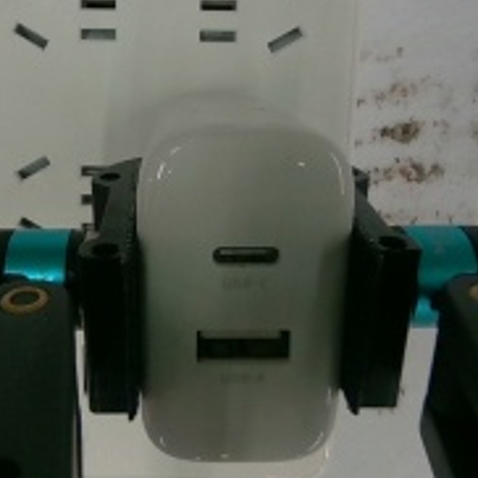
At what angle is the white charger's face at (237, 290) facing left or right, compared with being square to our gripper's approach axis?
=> 0°
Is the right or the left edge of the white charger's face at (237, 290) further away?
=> Right
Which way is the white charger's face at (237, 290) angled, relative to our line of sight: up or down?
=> Down
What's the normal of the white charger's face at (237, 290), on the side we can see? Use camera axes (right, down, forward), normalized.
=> x=0.14, y=0.31, z=-0.94
